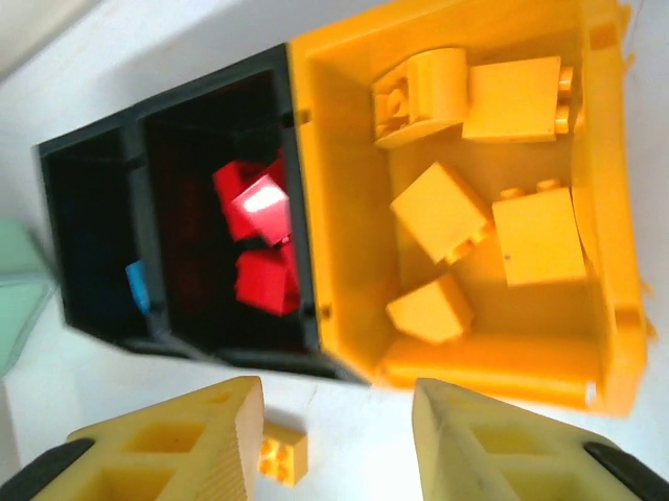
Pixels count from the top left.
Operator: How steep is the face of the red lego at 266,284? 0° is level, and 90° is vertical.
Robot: 1 degree
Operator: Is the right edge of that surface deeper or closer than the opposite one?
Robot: closer
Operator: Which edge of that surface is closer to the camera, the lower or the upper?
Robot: the upper edge
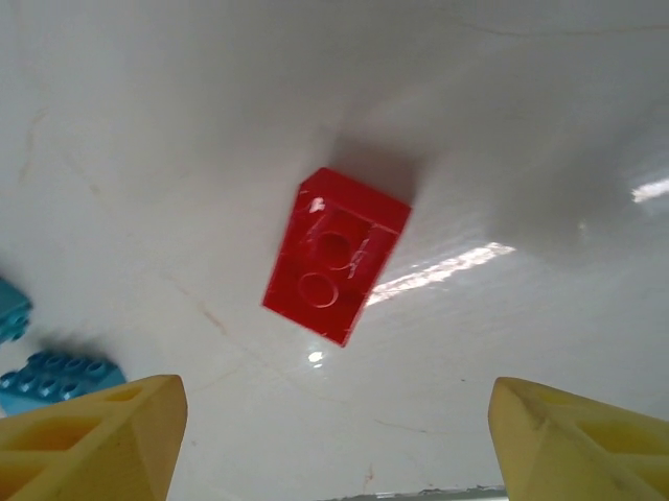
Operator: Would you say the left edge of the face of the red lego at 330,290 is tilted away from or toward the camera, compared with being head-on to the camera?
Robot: away from the camera
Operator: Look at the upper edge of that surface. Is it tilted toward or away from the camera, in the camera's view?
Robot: toward the camera
